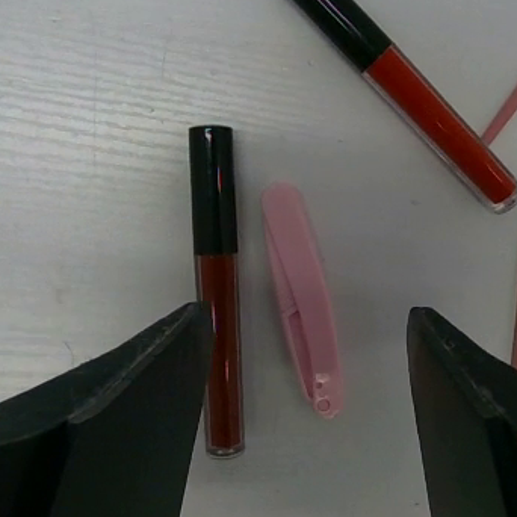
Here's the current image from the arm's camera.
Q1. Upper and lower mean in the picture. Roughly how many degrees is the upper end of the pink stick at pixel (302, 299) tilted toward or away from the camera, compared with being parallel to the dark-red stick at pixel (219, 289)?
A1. 1 degree away.

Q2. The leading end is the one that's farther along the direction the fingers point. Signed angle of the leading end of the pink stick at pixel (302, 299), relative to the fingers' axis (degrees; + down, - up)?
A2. -48

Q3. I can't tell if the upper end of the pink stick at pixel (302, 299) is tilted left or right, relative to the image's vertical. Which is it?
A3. Left.

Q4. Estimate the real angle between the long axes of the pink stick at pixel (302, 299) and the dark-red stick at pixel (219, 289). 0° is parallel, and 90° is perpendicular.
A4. 10 degrees.

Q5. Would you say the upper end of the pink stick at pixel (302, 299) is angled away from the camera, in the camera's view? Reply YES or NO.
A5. NO

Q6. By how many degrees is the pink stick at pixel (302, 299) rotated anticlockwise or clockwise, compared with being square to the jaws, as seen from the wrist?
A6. 16 degrees anticlockwise.

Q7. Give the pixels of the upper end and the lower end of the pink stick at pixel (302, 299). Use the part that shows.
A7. (276, 183) and (330, 418)

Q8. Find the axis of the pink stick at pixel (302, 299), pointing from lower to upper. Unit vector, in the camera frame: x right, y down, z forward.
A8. x=-0.23, y=-0.96, z=-0.14

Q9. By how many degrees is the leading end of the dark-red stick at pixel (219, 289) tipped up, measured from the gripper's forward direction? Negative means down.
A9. 49

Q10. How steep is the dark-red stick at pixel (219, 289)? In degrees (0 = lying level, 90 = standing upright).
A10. 1 degree.

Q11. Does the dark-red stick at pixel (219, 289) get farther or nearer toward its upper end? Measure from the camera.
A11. Nearer.

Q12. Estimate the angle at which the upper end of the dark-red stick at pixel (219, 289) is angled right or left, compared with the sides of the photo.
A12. 4 degrees left.

